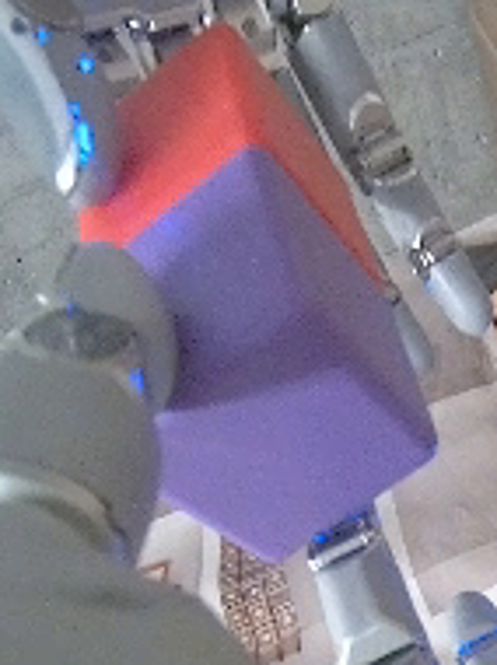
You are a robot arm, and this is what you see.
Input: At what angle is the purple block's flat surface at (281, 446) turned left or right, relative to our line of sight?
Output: Right by 3°
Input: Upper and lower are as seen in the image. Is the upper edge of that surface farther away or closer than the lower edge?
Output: Closer
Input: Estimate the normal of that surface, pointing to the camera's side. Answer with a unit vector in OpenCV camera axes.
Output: (0.00, 0.52, -0.85)
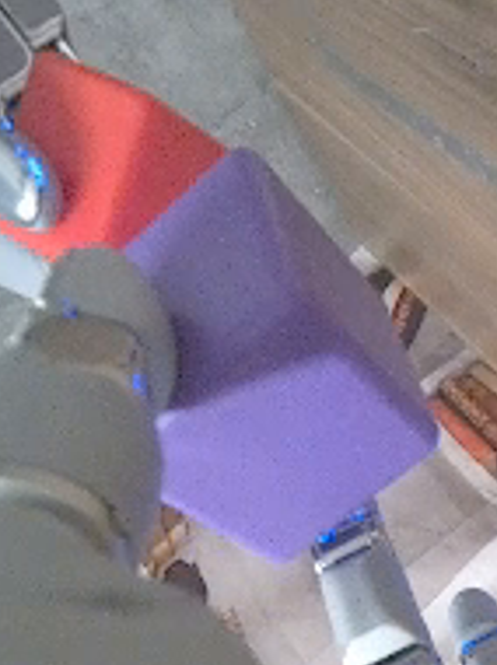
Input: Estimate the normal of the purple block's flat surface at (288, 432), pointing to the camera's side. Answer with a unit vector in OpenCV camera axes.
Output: (0.08, 0.60, -0.80)
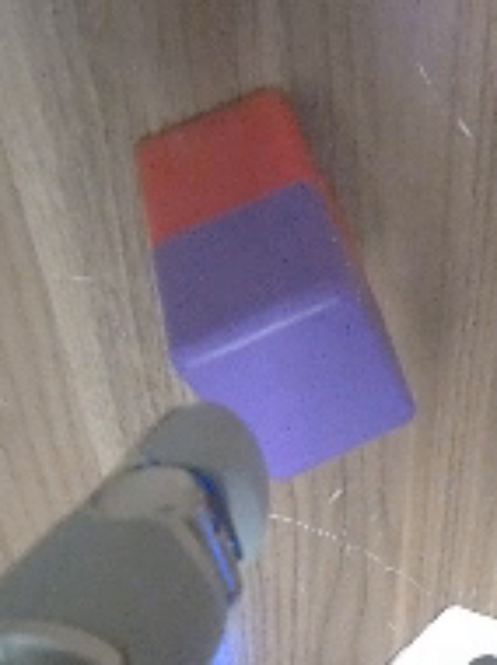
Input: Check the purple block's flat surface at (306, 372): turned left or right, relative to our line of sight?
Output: Right
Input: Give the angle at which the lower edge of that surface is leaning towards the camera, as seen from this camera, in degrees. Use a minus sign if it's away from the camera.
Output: -35
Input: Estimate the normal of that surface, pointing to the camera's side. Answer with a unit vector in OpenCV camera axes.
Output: (0.11, 0.54, -0.84)
